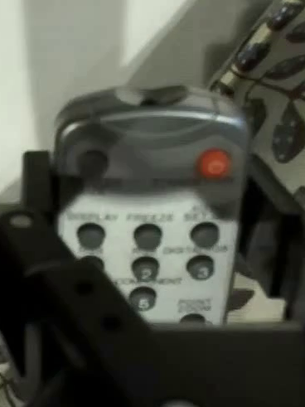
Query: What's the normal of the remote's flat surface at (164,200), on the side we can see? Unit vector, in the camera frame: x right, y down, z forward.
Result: (0.17, 0.46, -0.87)
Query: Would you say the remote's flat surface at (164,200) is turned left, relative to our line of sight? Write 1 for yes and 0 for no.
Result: 0
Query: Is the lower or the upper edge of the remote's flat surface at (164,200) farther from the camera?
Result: Lower.
